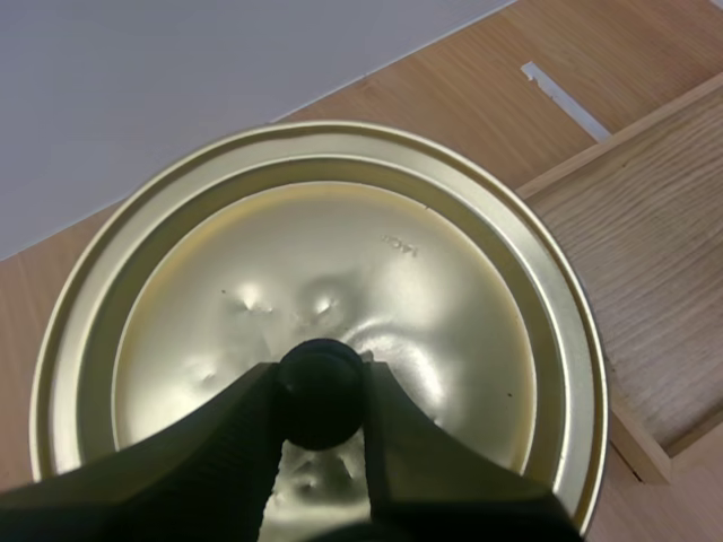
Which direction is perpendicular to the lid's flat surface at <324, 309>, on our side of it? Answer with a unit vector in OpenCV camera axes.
x=-0.02, y=-0.13, z=-0.99
